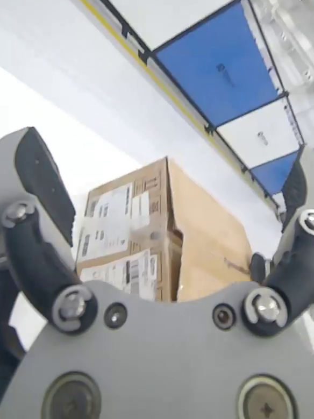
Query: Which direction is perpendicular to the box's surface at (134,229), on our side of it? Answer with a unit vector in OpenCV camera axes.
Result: [-0.58, -0.38, -0.72]
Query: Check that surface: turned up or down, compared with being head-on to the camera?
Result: up
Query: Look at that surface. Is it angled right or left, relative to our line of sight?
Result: left
